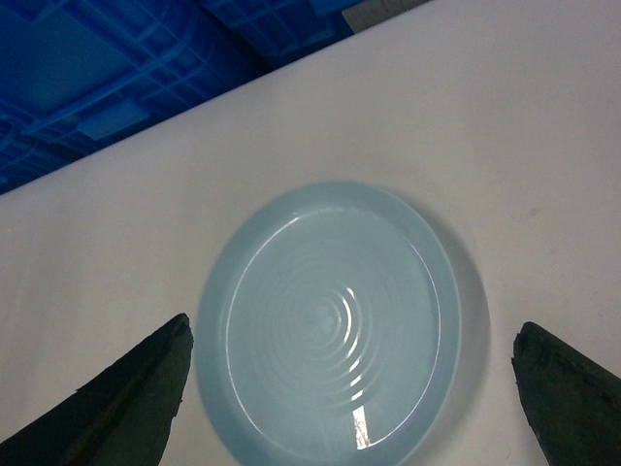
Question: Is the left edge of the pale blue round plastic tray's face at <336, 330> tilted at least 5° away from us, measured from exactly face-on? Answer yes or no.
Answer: yes

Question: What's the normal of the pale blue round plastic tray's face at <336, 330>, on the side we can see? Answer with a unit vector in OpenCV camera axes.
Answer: x=-0.51, y=-0.31, z=-0.80

